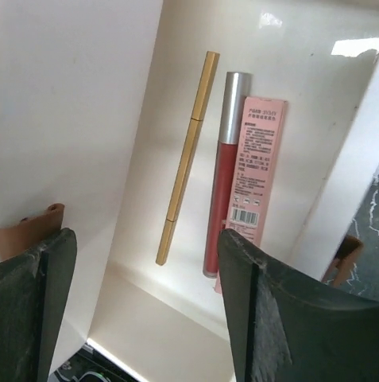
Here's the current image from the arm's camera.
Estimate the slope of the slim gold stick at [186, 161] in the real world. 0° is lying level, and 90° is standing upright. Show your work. Ends: upper [214, 52]; lower [159, 265]
Axis, lower to upper (right, down, forward): x=0.24, y=-0.88, z=-0.41
Up: x=-0.46, y=0.25, z=-0.85
Result: 1°
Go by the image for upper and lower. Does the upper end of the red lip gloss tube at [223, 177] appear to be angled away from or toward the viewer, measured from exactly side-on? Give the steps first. Ends: upper [239, 72]; lower [207, 277]
Axis, lower to upper (right, down, forward): x=0.11, y=-0.92, z=-0.38
Result: toward the viewer
